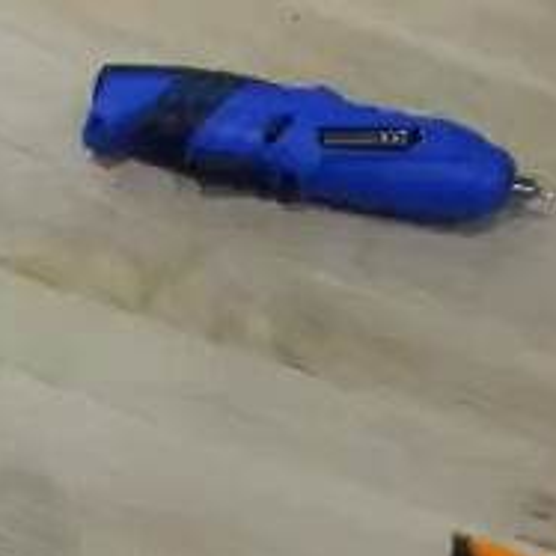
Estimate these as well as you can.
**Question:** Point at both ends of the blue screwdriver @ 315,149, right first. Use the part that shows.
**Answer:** 547,200 and 88,100

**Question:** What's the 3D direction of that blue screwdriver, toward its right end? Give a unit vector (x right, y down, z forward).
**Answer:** x=0.97, y=0.22, z=0.05

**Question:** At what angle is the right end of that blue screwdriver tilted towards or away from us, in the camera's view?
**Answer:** 3° away from us.

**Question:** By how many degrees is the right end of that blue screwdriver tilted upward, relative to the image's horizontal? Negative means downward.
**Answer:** -12

